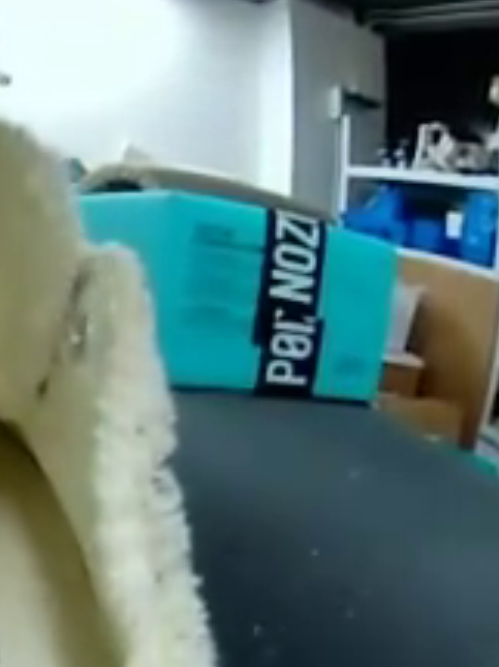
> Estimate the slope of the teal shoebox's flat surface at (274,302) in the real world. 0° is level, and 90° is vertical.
89 degrees
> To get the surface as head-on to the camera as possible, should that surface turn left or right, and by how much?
Turn it left by 34 degrees
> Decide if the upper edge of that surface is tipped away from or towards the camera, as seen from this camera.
Towards
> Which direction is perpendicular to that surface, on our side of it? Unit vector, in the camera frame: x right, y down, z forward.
x=0.52, y=0.19, z=-0.83
